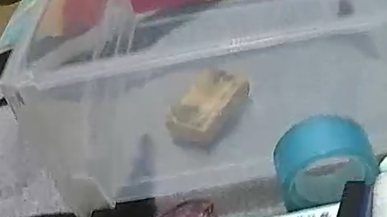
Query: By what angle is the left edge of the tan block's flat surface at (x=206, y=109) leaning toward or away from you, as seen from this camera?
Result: Toward by 5 degrees
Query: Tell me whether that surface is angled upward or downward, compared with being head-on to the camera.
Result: Down
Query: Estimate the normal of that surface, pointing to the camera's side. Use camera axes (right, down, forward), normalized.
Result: x=0.04, y=0.70, z=-0.72
